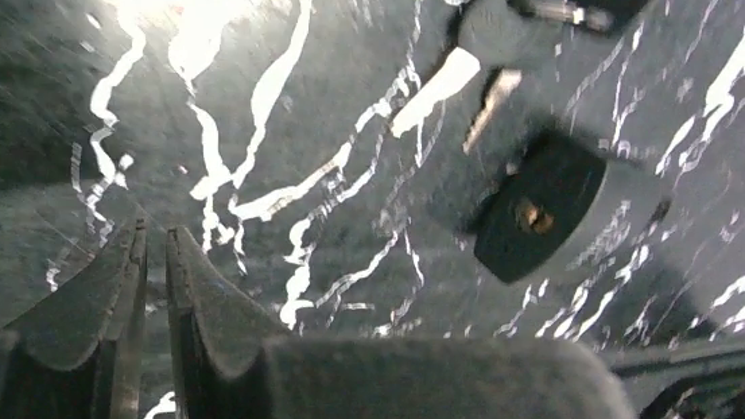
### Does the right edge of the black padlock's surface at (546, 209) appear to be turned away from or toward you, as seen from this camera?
Toward.

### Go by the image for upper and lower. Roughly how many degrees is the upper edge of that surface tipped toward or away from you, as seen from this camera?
2° away.

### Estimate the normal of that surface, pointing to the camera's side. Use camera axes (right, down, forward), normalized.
x=-0.66, y=-0.03, z=-0.75

